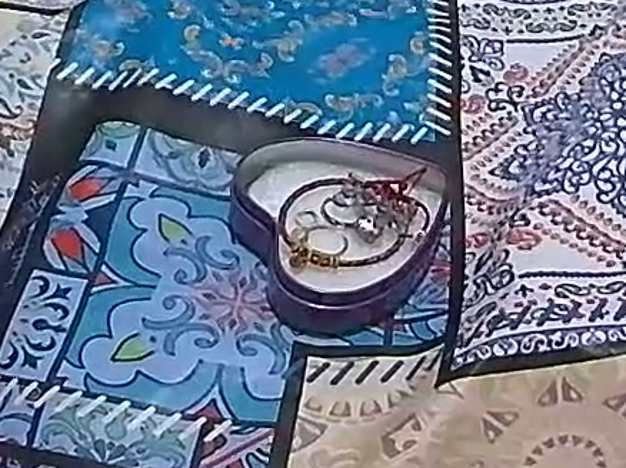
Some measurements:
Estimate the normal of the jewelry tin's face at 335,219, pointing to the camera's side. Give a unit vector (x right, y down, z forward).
[0.01, -0.61, -0.79]
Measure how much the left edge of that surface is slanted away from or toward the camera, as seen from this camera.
2 degrees toward
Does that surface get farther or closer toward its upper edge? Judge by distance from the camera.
farther
